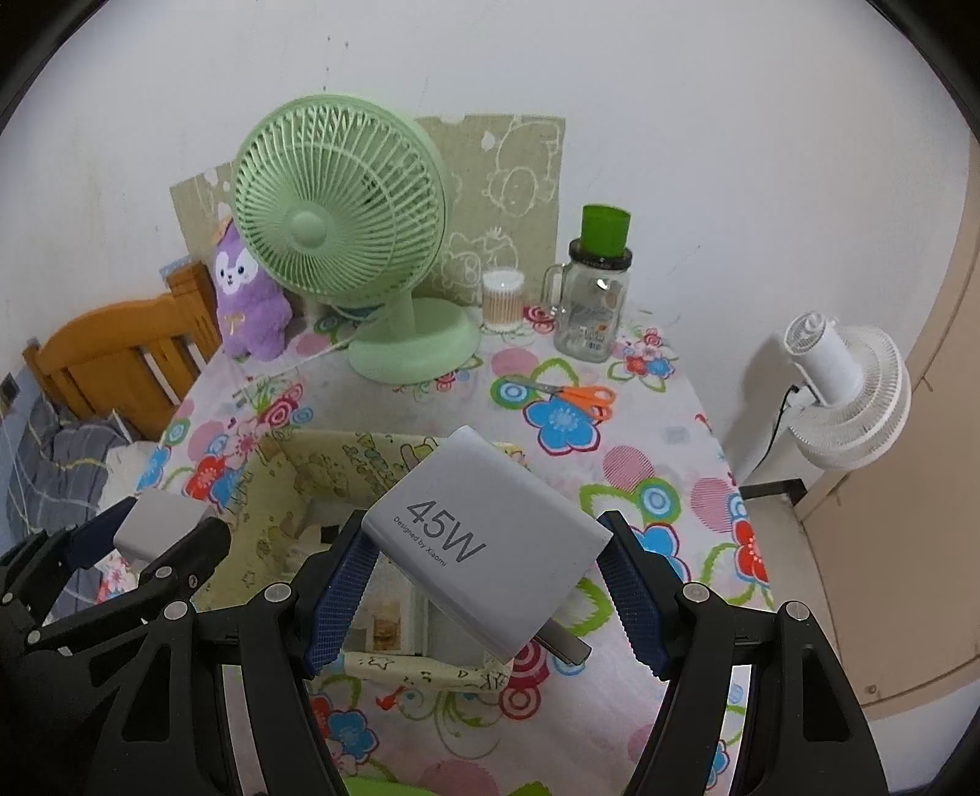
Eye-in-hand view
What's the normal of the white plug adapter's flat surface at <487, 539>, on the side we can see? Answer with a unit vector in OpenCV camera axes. [0.00, -0.61, -0.79]
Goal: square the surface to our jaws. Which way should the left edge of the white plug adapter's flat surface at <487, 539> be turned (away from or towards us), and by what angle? turn it towards us by 1°
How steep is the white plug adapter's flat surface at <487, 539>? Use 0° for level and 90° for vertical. 8°
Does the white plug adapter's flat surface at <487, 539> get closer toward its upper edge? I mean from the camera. nope
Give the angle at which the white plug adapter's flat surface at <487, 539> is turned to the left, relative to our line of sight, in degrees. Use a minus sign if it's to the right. 0
